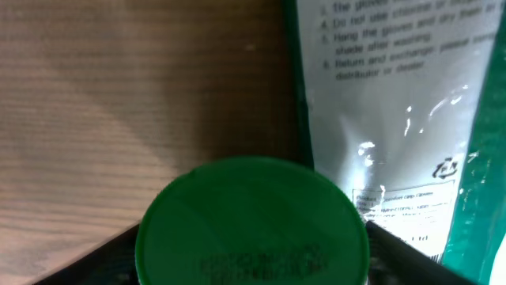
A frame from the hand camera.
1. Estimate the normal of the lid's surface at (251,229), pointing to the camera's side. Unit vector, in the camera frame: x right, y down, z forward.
x=0.03, y=-0.59, z=-0.81
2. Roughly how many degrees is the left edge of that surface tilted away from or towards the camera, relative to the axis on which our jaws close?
Towards the camera by 2 degrees.
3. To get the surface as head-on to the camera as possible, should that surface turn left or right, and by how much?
Turn it left by 2 degrees.
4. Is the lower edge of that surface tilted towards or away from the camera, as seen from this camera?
Towards the camera.
